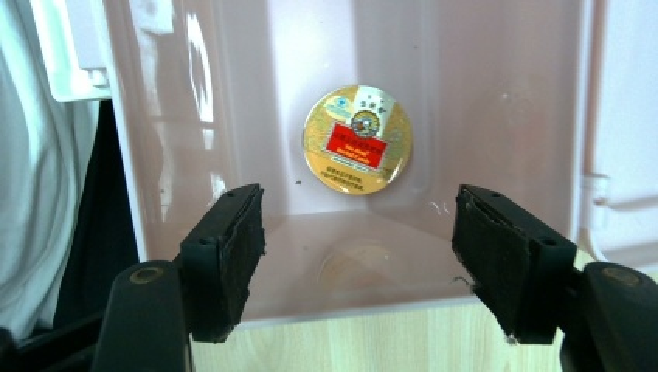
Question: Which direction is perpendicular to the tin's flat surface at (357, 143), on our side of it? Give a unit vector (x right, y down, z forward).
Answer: x=0.07, y=0.15, z=-0.99

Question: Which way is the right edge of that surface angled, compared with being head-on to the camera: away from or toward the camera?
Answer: away from the camera

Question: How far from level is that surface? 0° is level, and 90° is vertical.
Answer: 2°

